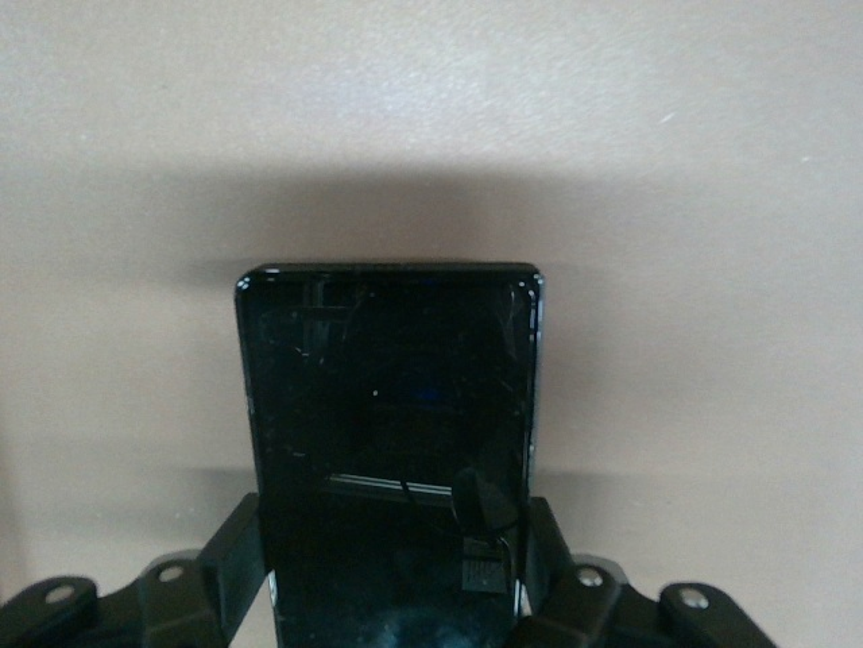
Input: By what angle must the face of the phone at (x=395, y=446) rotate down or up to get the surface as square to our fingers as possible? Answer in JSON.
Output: {"turn": "up", "degrees": 8}
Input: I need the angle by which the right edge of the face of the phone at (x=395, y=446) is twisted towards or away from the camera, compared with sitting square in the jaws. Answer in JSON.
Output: {"direction": "towards", "degrees": 4}
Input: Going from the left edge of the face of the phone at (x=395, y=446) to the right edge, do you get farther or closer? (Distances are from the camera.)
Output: closer
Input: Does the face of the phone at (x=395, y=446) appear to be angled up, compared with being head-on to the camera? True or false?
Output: false
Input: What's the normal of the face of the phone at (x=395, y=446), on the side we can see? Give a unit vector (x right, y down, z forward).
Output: (-0.07, 0.24, -0.97)
